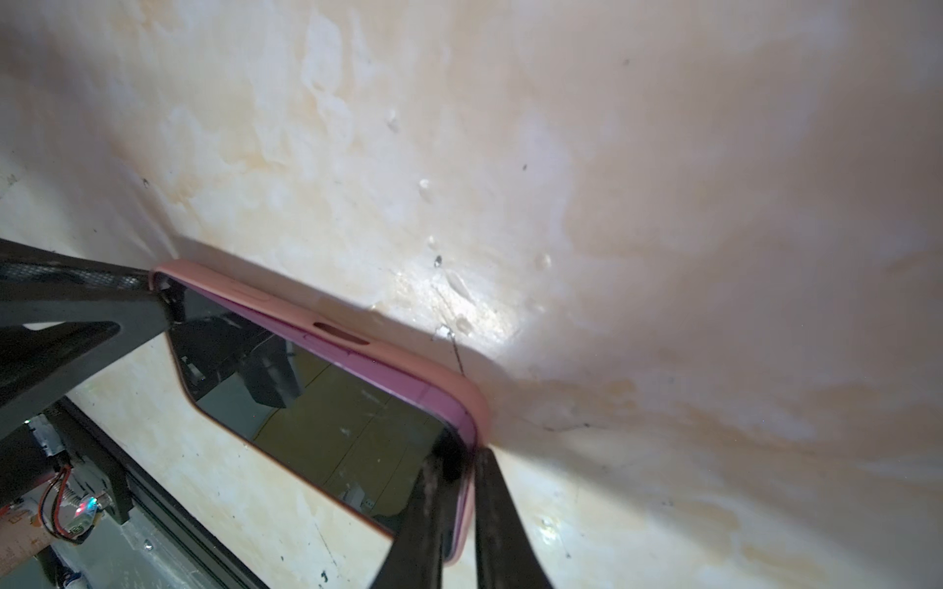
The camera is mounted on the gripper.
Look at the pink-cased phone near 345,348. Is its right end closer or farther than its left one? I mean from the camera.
closer
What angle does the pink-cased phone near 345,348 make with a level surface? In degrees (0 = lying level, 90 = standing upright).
0 degrees
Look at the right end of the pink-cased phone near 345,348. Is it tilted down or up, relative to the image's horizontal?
down
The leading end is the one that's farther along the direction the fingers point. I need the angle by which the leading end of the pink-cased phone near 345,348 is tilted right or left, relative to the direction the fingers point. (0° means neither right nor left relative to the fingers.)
left by 65 degrees
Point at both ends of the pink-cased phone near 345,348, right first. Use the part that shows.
493,418 and 161,259
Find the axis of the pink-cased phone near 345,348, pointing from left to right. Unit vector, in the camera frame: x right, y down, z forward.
(0.92, 0.31, -0.25)
